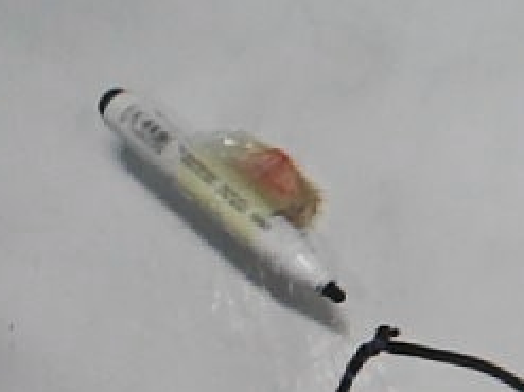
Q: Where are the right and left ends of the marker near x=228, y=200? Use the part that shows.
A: x=342, y=299 and x=104, y=94
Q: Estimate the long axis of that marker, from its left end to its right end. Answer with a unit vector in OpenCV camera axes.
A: [0.61, 0.52, -0.59]
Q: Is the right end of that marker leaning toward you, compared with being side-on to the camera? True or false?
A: True.
